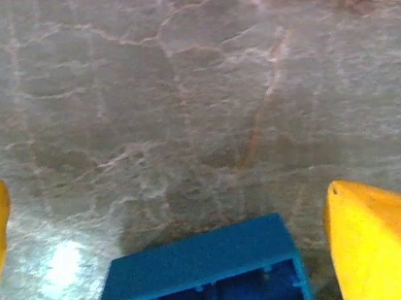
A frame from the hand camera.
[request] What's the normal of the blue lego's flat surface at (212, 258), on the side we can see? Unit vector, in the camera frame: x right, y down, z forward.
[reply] (-0.29, -0.92, -0.26)
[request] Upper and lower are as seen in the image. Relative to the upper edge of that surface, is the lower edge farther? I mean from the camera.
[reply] No.
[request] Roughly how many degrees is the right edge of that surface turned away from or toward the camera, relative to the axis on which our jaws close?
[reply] Toward the camera by 17 degrees.
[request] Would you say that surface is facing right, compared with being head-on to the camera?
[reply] No.
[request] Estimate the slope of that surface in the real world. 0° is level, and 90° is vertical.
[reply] 89 degrees.
